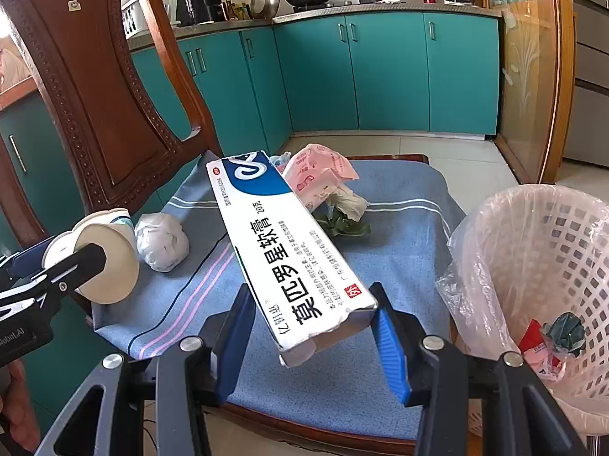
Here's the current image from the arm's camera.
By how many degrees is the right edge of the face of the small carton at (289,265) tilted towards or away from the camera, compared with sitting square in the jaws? Towards the camera by 5 degrees
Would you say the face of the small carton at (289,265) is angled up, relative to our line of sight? Yes
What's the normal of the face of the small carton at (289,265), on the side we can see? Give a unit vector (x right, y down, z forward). x=-0.10, y=-0.69, z=-0.72
